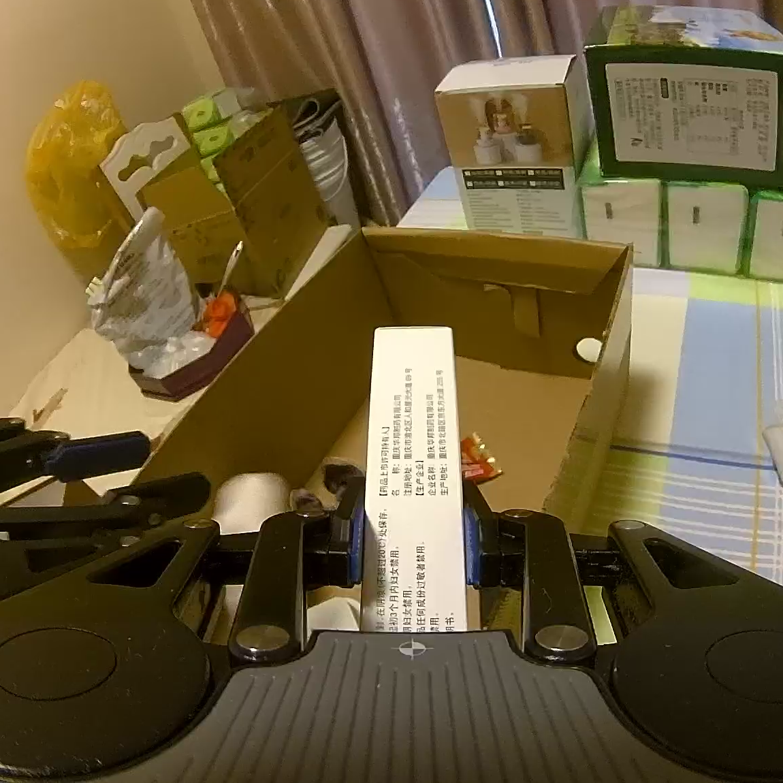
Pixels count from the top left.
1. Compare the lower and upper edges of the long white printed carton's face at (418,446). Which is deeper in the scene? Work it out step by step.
Normal (right, down, forward): x=-0.07, y=-0.58, z=-0.81
Result: upper
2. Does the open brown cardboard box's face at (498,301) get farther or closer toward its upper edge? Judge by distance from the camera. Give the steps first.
Normal (right, down, forward): x=-0.50, y=0.72, z=-0.49
Result: closer
